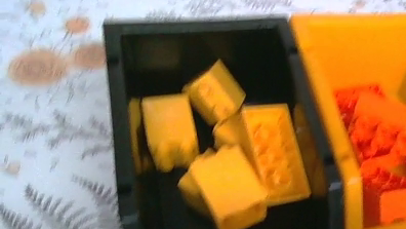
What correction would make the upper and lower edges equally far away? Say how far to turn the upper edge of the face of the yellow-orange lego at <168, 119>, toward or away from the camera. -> Turn it 39 degrees toward the camera.
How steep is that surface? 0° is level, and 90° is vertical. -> 1 degree.
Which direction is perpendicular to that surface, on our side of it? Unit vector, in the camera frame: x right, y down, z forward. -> x=-0.08, y=-0.63, z=-0.77
